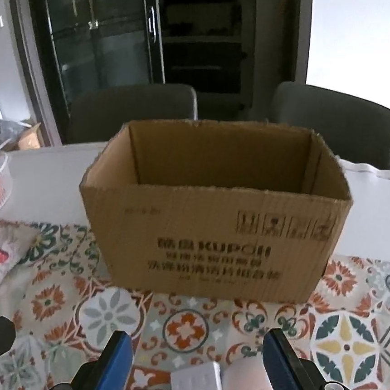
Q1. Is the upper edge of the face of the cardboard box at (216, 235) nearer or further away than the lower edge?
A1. Nearer

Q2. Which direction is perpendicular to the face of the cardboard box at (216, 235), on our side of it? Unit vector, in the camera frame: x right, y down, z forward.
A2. x=-0.14, y=0.60, z=-0.79

